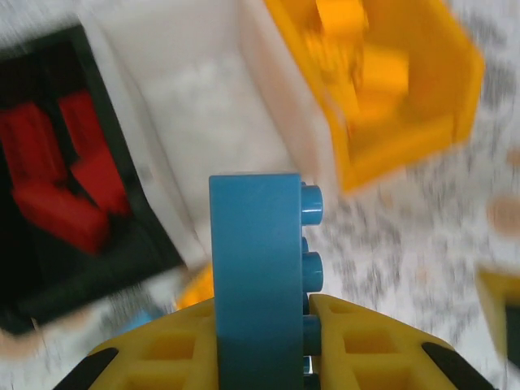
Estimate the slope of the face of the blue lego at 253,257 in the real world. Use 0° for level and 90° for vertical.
18°.
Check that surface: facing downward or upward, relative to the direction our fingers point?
Up.
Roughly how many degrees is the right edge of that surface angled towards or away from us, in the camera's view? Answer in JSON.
{"direction": "away", "degrees": 2}
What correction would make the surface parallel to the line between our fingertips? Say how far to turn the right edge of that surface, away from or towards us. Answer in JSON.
{"turn": "towards", "degrees": 5}
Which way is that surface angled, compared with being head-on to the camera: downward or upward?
Down.
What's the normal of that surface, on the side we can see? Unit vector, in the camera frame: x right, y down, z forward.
(0.06, 0.08, -0.99)
